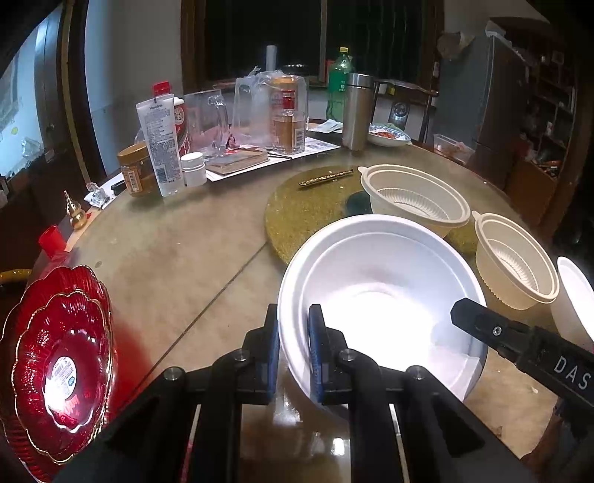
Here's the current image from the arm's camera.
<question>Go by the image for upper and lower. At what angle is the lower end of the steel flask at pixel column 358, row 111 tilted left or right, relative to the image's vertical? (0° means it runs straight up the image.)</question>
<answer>left by 6 degrees</answer>
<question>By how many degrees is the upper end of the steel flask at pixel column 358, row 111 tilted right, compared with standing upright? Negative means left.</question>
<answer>-1</answer>
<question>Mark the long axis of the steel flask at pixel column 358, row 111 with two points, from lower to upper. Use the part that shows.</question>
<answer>column 353, row 151 and column 361, row 72</answer>
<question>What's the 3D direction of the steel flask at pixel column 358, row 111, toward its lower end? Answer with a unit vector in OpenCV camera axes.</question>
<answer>x=-0.02, y=0.77, z=0.64</answer>
